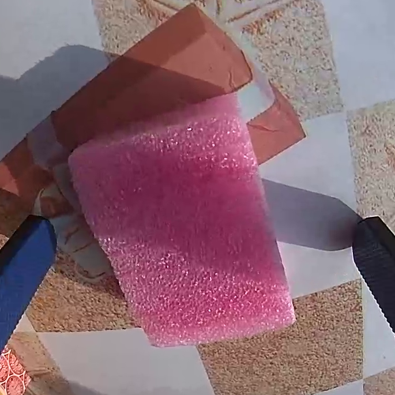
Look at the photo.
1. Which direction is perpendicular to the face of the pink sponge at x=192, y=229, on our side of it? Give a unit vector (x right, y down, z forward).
[-0.06, 0.35, -0.93]
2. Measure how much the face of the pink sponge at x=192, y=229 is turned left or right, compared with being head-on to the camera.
5 degrees left
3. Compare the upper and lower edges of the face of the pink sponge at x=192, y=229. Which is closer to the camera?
upper
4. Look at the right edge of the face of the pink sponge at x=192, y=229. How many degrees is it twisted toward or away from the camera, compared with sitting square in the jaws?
3 degrees toward
